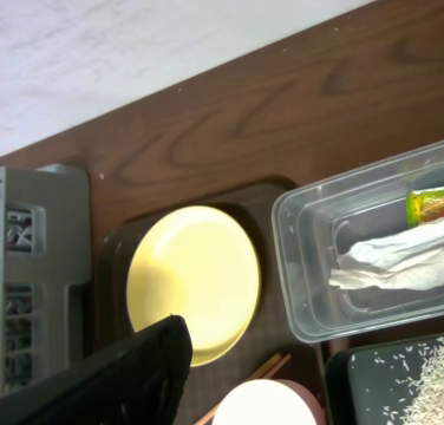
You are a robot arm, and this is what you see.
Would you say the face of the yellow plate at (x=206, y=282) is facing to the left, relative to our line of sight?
Yes.
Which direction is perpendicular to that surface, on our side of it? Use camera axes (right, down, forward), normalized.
(-0.59, -0.15, -0.79)
